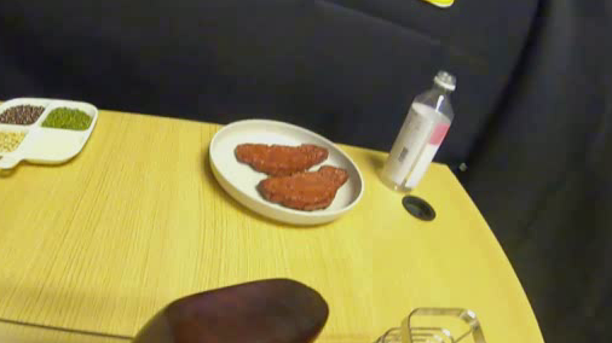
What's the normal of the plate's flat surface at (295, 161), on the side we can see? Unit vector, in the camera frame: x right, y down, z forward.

(0.29, -0.79, -0.54)

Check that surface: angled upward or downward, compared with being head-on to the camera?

Up.

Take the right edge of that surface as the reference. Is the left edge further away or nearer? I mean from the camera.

Nearer.

